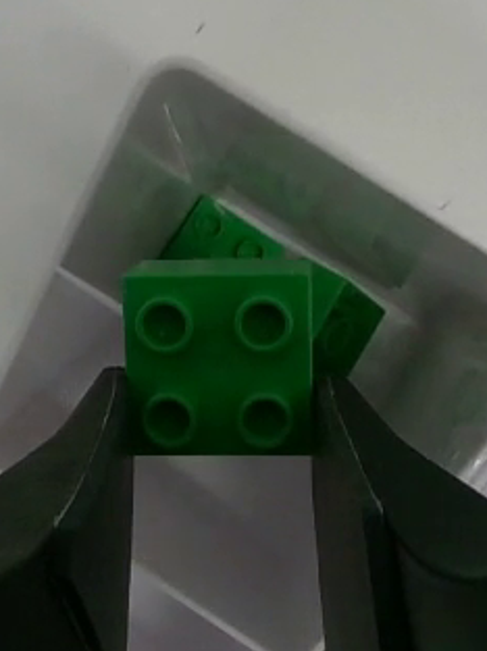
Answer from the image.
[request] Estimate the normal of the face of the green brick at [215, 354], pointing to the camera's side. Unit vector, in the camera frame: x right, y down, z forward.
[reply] (-0.05, 0.19, -0.98)
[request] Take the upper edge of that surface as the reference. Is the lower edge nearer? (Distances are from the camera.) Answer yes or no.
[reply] No.
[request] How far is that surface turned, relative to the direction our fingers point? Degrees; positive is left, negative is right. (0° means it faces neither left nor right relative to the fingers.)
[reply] 5
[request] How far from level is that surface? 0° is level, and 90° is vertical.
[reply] 12°.
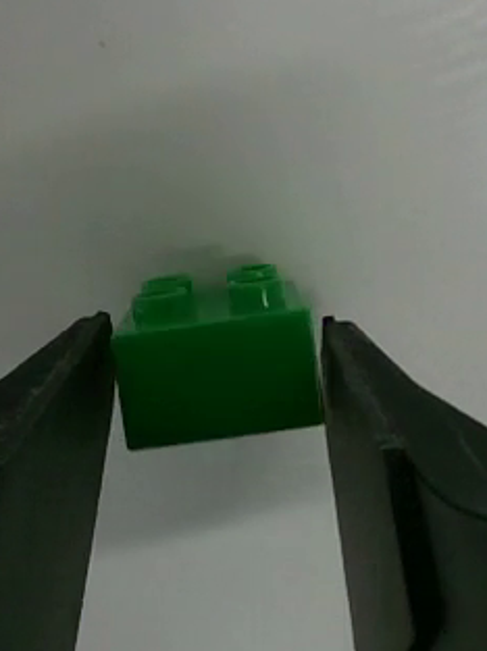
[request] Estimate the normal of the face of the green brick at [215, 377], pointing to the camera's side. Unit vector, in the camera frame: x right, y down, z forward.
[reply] (0.03, 0.35, -0.93)
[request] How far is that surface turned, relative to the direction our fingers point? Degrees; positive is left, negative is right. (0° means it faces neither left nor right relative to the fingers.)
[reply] -3
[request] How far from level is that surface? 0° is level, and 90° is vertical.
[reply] 11°.
